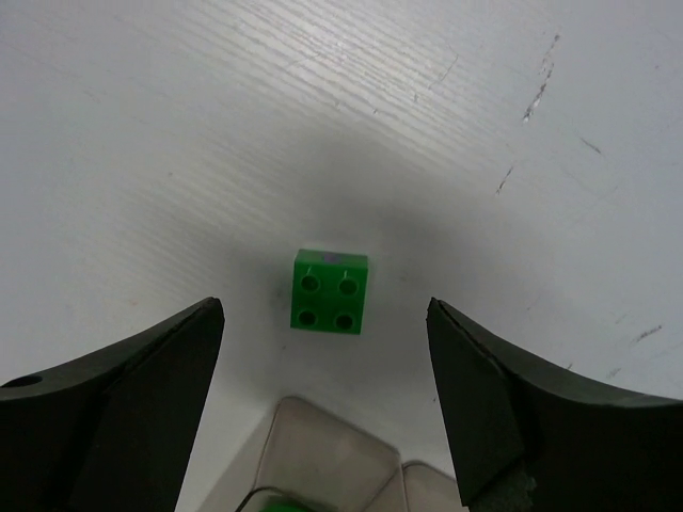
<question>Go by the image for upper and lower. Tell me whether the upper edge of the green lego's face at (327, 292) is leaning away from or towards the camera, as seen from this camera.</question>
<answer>towards</answer>
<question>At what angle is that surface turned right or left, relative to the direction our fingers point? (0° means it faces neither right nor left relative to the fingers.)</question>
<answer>1° left</answer>
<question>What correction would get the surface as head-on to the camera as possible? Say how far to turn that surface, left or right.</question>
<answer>turn it 3° right</answer>
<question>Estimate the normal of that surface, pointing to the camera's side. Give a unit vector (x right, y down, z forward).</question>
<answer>[-0.01, 0.24, -0.97]</answer>
